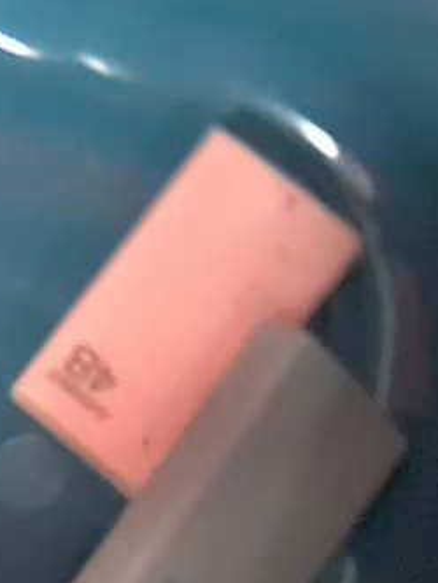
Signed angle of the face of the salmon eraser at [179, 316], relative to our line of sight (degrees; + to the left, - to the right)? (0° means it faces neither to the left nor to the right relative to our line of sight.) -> -11
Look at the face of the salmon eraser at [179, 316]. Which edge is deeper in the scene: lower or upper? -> Upper
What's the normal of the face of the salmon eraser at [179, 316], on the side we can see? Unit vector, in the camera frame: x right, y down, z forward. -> x=0.21, y=-0.23, z=-0.95
